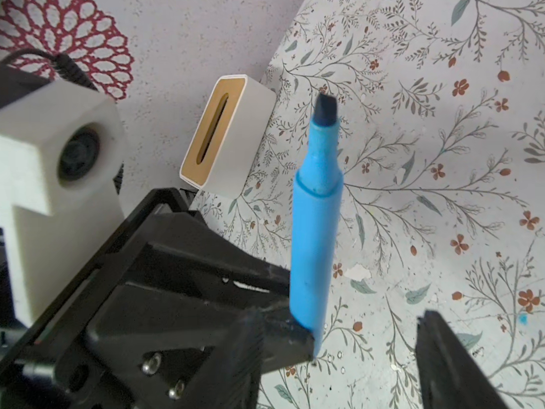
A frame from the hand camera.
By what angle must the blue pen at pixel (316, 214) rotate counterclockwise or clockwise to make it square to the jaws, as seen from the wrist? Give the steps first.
Ends: lower (303, 354); upper (326, 94)
Axis, upper to lower (right, down, forward): x=0.02, y=0.72, z=0.70
Fingers: x=0.16, y=-0.60, z=0.78
Result: turn it 6° counterclockwise
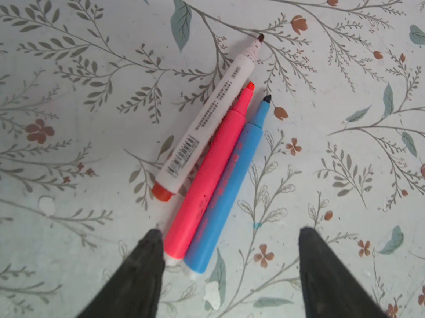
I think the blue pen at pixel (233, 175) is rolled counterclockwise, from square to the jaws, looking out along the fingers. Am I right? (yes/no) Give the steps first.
Ends: upper (268, 94); lower (192, 271)
Axis, lower to upper (right, down, forward): x=0.44, y=-0.90, z=0.04
Fingers: x=0.06, y=-0.63, z=0.78
Result: no
